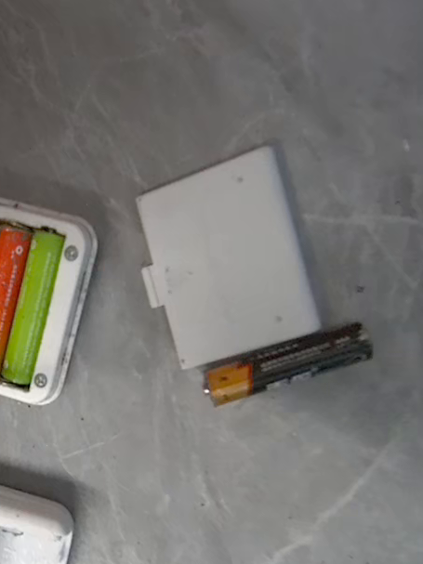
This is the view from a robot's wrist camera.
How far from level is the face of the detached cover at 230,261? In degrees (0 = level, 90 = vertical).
4 deg.
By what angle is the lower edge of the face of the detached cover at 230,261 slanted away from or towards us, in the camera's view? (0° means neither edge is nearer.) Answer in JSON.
{"direction": "towards", "degrees": 4}
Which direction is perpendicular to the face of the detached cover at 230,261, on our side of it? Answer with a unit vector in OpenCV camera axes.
x=-0.01, y=-0.04, z=-1.00
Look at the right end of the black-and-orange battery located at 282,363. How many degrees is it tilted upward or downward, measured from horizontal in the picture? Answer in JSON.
{"direction": "up", "degrees": 17}
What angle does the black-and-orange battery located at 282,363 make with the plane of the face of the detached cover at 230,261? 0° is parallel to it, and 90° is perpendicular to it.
4 deg.
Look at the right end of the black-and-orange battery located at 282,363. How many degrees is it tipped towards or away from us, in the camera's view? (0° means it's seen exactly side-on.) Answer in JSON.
{"direction": "away", "degrees": 8}
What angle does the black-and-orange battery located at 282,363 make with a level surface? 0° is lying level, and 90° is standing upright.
0 deg.
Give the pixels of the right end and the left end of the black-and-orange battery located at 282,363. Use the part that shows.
369,336 and 204,388
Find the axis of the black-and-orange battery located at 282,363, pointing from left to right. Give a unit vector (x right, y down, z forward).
x=0.95, y=-0.31, z=0.08
